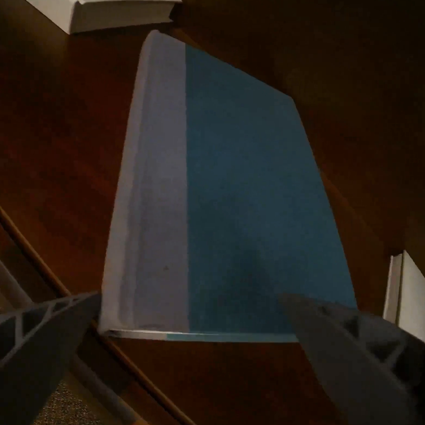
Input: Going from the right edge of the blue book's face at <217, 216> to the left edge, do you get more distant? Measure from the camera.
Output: No.
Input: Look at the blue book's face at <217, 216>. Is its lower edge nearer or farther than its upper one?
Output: Nearer.
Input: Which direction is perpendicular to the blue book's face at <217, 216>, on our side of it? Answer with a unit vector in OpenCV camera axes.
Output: (0.49, -0.49, -0.73)
